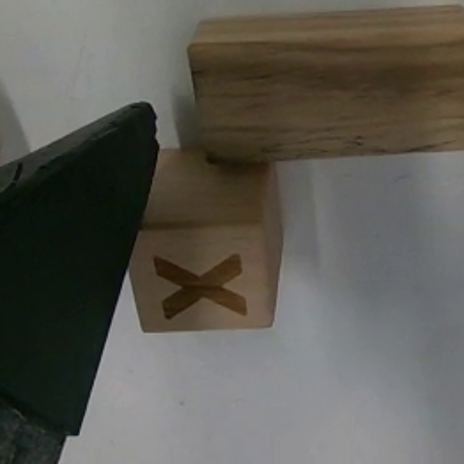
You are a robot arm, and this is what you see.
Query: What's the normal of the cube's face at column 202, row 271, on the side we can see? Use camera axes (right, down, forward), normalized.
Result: [-0.12, 0.62, -0.77]
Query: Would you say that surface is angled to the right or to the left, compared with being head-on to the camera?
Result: to the left
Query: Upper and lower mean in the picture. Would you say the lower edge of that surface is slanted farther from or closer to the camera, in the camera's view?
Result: farther from the camera
